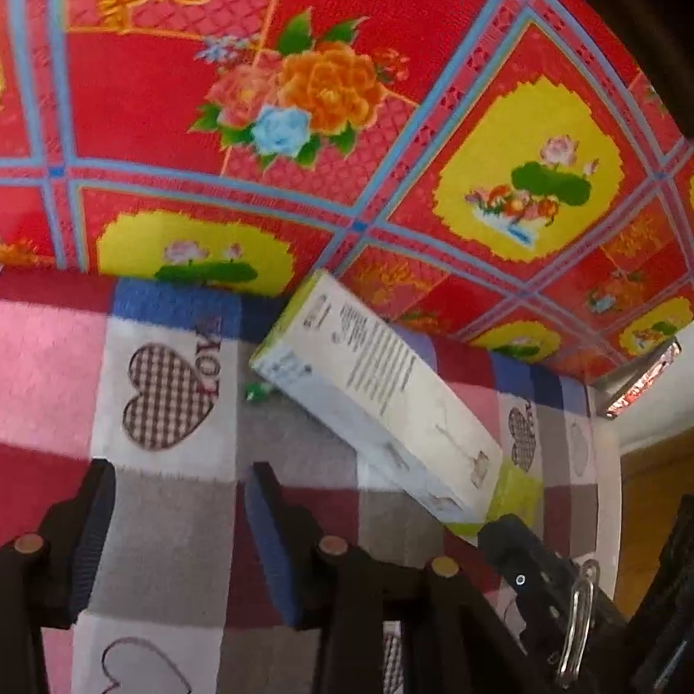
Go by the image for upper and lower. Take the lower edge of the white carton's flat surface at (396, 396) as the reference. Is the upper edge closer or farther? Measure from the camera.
Farther.
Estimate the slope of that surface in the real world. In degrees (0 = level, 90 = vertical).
5 degrees.
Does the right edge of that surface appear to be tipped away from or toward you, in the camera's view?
Away.
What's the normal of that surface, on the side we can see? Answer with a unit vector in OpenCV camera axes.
x=0.53, y=-0.31, z=-0.79
